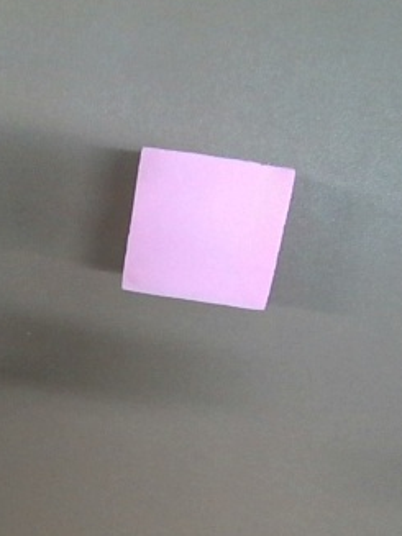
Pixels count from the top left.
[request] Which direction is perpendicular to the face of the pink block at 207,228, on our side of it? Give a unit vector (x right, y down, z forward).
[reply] [0.02, 0.12, -0.99]
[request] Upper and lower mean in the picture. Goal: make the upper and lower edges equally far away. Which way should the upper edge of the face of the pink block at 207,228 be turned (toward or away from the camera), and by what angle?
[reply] Turn it 3° away from the camera.
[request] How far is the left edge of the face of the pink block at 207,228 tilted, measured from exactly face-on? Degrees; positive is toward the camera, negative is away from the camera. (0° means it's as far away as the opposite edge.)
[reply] 1
